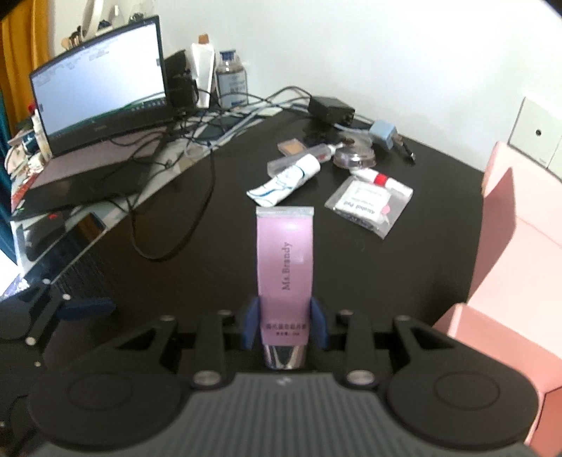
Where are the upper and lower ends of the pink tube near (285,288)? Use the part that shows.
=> (286,206) and (283,369)
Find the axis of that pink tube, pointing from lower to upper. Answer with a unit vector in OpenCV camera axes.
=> (0.02, -0.98, -0.17)
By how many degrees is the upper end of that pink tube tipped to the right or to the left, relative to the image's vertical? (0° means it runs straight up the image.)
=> 1 degree right
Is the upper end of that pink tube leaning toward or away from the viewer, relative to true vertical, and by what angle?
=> 38 degrees away
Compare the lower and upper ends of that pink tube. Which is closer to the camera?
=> upper
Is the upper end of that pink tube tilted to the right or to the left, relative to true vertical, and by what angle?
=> 5 degrees right
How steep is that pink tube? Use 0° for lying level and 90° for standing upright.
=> 52 degrees
